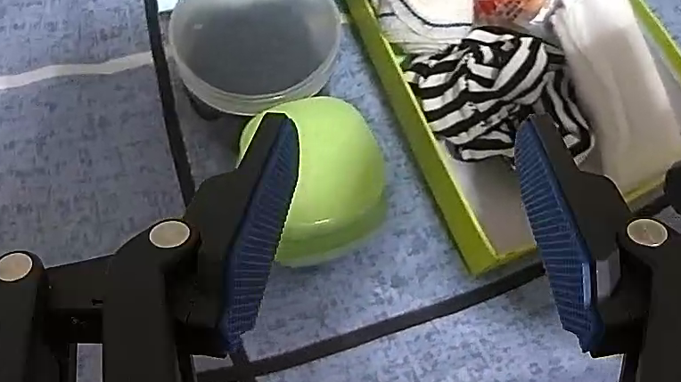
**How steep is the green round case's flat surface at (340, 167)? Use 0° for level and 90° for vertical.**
3°

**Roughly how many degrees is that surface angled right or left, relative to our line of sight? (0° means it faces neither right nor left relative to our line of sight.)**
Right by 7°

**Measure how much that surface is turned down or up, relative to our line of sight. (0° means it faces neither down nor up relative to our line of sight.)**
Up by 20°

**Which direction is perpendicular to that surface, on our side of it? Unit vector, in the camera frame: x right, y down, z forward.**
x=0.11, y=-0.30, z=-0.95

